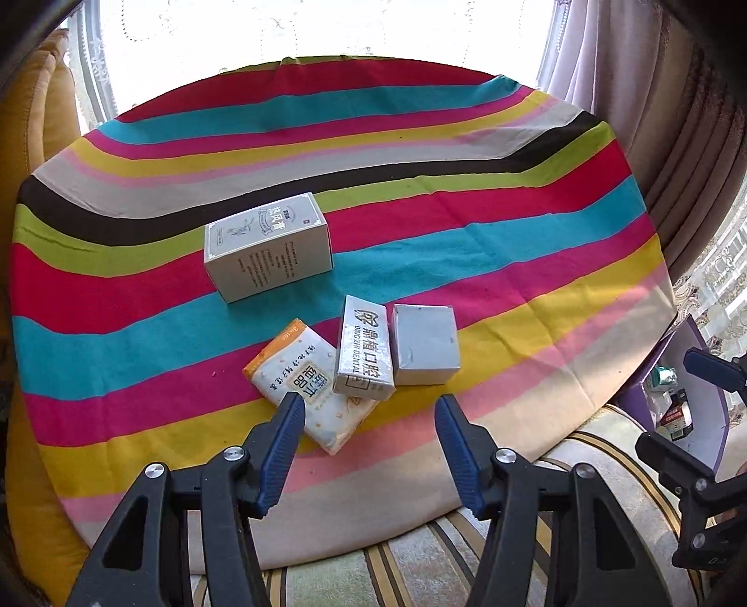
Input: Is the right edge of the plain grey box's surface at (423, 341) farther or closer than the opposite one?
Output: Farther.
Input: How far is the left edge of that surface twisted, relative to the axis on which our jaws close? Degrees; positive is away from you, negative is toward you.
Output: -3
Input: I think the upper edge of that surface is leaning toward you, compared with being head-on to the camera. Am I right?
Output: No.
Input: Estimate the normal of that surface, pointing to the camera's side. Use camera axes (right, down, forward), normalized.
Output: x=0.07, y=-0.54, z=-0.84
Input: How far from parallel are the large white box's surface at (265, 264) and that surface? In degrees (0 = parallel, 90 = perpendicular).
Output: 85 degrees.
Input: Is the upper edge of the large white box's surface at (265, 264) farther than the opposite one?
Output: No.
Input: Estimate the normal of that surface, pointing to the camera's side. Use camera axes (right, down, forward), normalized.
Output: x=0.39, y=0.74, z=-0.55
